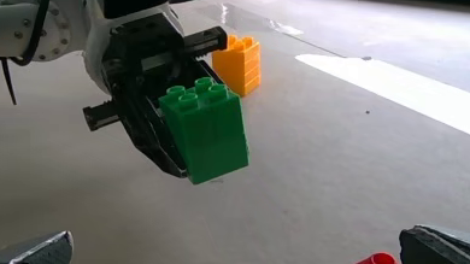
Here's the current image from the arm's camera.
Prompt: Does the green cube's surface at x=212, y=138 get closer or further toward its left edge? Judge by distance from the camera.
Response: closer

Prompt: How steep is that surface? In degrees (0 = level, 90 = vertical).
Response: 88 degrees

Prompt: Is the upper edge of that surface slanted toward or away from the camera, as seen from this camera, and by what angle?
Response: 24 degrees toward

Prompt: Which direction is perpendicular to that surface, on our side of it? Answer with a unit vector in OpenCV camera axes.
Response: [0.34, 0.38, -0.86]

